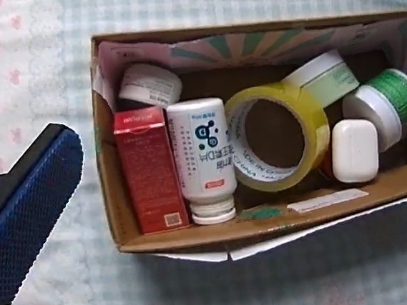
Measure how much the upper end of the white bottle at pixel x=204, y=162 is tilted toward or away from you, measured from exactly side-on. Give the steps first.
Ends: upper x=194, y=99; lower x=214, y=224
Axis, lower to upper (right, down, forward): (-0.14, -0.97, -0.22)
Result: 14° toward me
